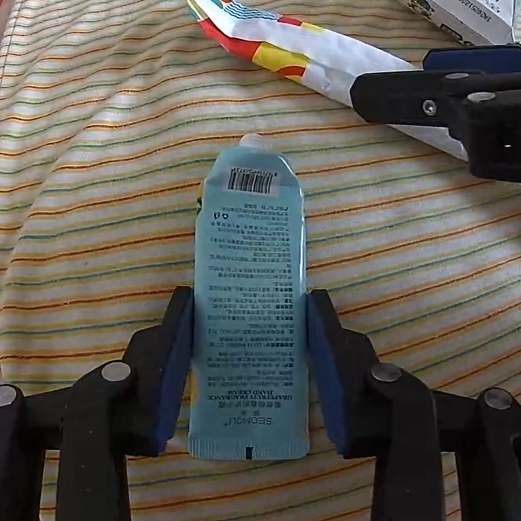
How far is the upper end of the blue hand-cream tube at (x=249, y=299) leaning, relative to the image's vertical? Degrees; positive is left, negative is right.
1
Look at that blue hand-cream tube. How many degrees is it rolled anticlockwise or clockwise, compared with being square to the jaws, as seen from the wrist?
1 degree anticlockwise
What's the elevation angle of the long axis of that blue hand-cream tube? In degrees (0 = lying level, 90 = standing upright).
4 degrees
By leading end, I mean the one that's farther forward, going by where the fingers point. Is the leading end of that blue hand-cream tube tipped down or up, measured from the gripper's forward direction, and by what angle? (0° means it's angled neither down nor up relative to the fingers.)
54 degrees up
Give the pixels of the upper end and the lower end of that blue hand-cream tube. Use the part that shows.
(x=247, y=135) and (x=251, y=461)
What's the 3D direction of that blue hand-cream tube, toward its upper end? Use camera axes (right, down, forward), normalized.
x=-0.02, y=-0.98, z=0.21
